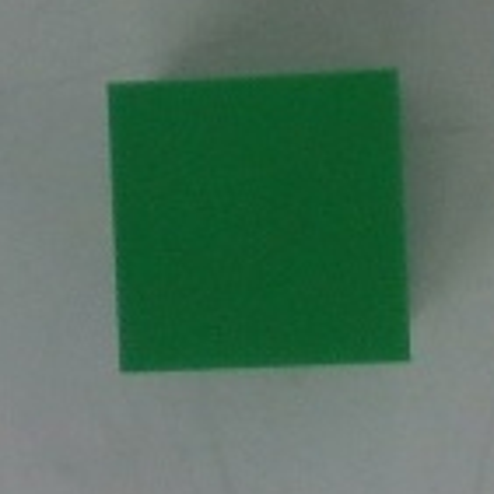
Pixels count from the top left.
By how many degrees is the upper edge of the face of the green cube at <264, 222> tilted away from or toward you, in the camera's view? 2° toward
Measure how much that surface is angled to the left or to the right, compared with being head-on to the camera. 3° left
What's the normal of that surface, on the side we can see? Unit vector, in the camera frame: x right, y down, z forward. (-0.06, 0.05, -1.00)
